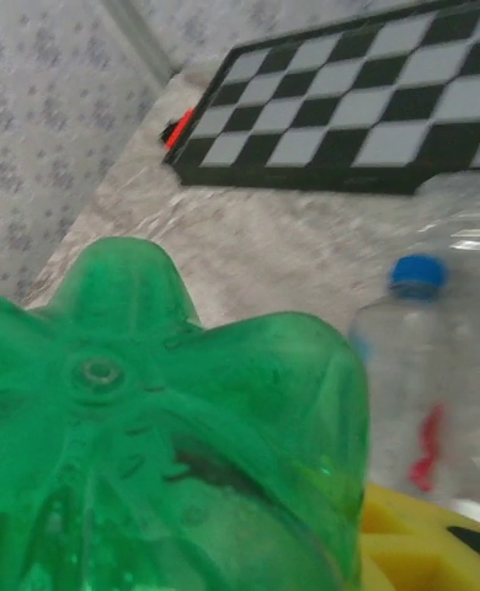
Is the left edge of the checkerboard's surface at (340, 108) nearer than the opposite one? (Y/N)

N

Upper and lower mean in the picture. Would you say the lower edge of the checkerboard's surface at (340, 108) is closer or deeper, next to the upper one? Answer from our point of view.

Closer.

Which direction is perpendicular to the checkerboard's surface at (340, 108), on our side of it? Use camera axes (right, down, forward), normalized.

x=-0.42, y=-0.49, z=-0.76

